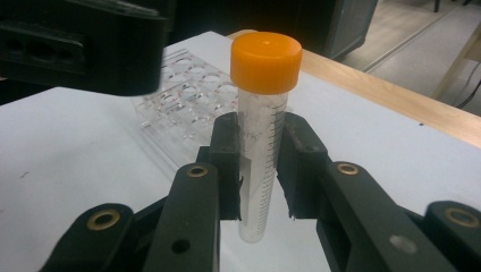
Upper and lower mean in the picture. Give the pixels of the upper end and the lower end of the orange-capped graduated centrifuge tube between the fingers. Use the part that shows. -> (266, 32) and (252, 242)
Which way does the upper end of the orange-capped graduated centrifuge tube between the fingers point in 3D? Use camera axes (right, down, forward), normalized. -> [0.00, -0.74, -0.67]
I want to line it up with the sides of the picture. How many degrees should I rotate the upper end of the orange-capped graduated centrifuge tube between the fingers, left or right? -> Turn it 4 deg left.
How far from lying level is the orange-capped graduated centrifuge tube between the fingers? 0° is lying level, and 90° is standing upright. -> 87 deg.
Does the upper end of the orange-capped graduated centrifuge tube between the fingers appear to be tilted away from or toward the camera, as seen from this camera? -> Toward the camera.
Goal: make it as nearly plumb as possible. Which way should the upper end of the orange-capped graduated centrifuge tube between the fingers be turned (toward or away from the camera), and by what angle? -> Turn it 3 deg toward the camera.
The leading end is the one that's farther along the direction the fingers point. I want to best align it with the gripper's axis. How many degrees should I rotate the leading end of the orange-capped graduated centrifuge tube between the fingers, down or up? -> Turn it 66 deg up.
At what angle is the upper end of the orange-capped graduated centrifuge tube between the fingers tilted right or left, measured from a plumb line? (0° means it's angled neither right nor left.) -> 0 deg.
